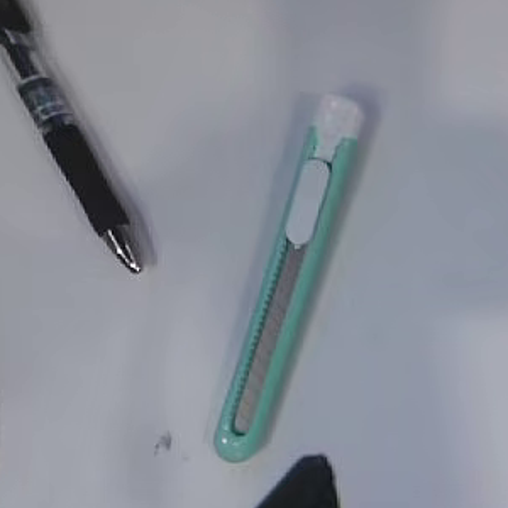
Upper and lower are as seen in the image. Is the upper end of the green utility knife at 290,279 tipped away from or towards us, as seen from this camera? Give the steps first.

Ends: upper 346,99; lower 232,461
Axis, lower to upper (right, down, forward): (0.29, -0.95, -0.14)
Result: Towards us.

